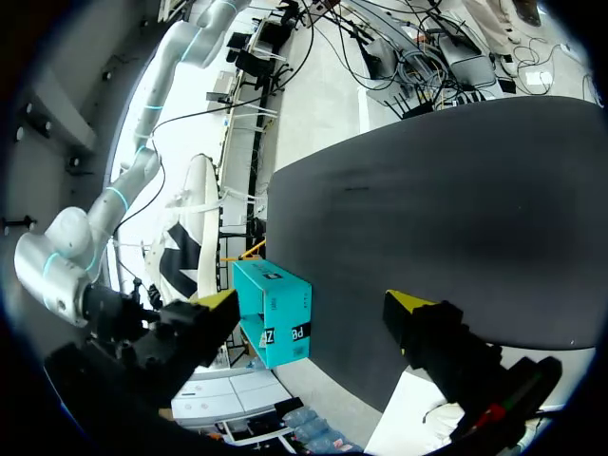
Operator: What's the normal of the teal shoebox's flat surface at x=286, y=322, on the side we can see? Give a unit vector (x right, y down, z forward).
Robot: [0.55, 0.04, -0.84]
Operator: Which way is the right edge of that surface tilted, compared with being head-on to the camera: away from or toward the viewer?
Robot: away from the viewer
